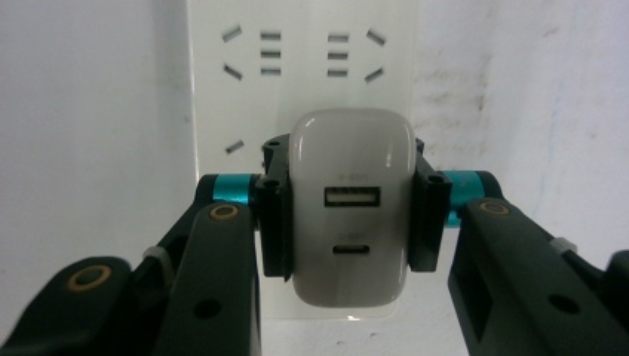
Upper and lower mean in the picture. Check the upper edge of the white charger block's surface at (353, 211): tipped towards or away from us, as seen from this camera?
Towards us

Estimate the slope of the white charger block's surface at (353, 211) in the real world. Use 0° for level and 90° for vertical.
2 deg

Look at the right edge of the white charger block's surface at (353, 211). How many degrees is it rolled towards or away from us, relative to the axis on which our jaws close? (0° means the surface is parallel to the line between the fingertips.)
0 deg

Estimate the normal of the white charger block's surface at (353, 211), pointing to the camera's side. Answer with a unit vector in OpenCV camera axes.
[0.00, 0.20, -0.98]

